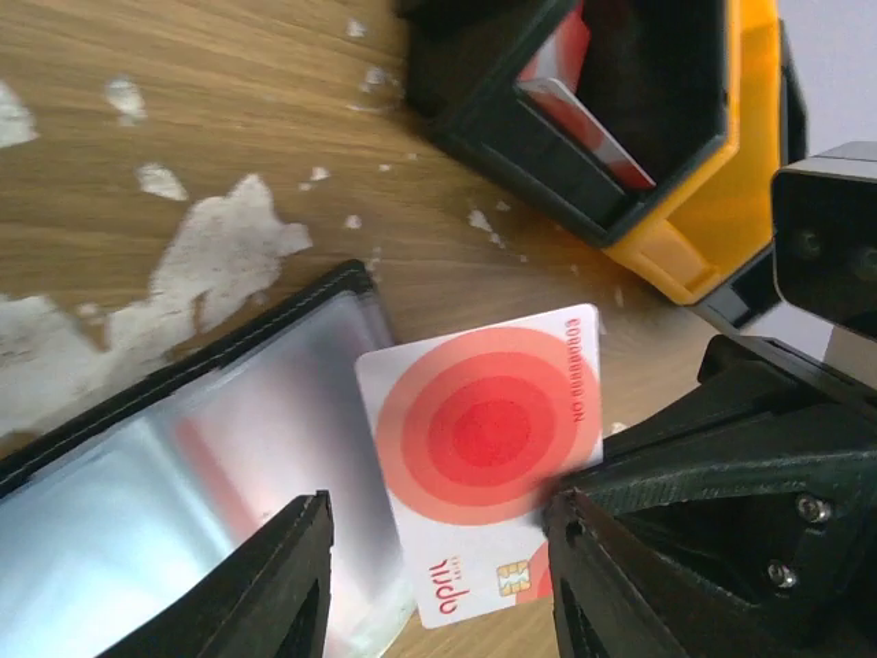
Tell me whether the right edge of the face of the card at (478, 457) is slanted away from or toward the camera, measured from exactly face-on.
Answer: away from the camera
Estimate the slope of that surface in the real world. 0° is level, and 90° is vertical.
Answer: 43°
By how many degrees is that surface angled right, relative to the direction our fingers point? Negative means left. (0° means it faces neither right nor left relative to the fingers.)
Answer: 11
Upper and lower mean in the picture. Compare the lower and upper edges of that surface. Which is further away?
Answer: the lower edge
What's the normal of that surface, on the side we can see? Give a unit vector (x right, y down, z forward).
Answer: [0.19, 0.37, -0.91]
